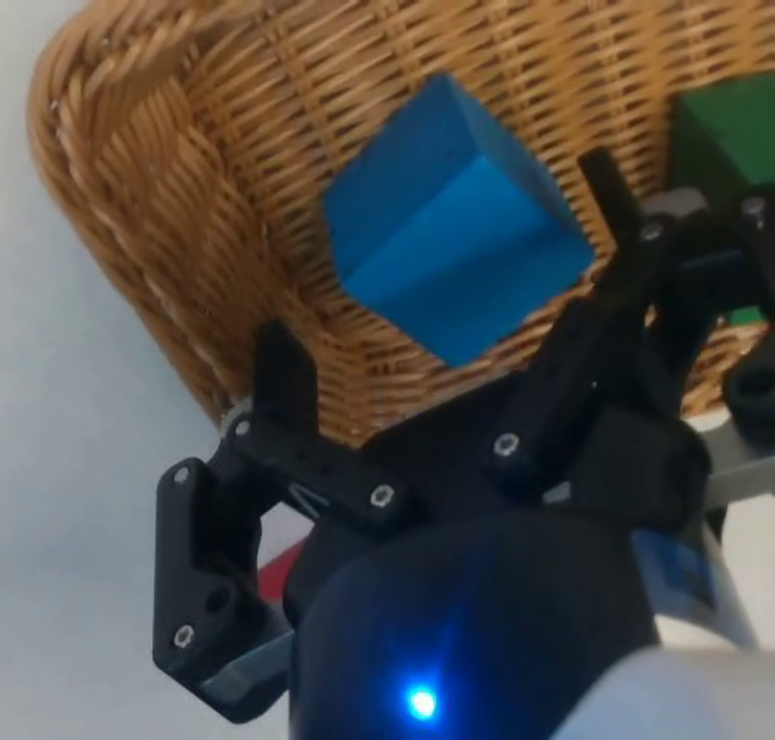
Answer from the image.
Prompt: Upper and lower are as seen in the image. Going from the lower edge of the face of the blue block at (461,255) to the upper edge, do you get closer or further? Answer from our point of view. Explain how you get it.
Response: Normal (right, down, forward): [0.07, 0.69, -0.72]
Result: closer

